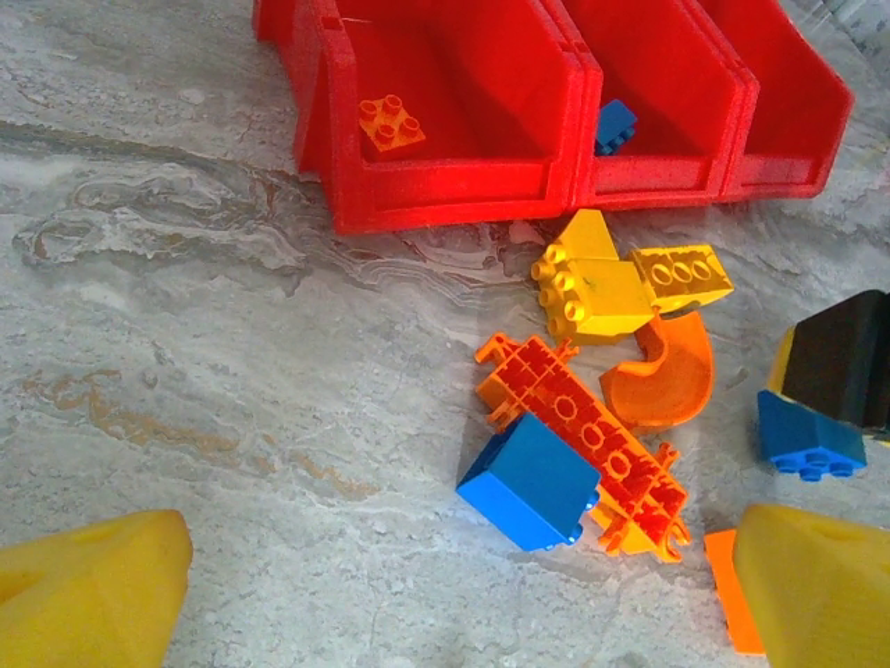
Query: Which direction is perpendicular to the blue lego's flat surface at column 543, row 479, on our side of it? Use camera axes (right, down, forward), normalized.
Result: x=0.34, y=-0.45, z=-0.82
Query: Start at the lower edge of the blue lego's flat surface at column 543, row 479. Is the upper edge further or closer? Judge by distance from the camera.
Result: further
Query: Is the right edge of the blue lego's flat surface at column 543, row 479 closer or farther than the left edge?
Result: farther
